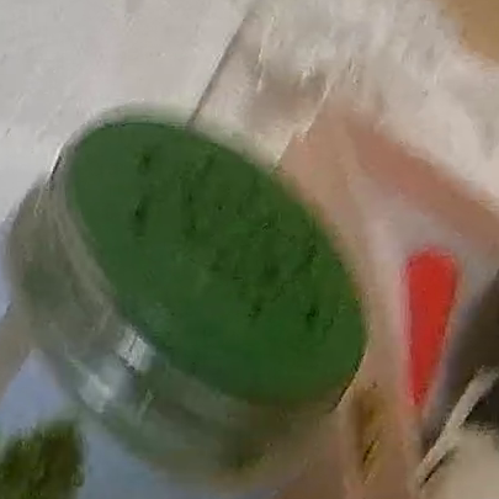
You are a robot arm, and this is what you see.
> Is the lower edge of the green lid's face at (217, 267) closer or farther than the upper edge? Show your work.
Normal (right, down, forward): (0.51, -0.64, -0.58)
Result: Closer
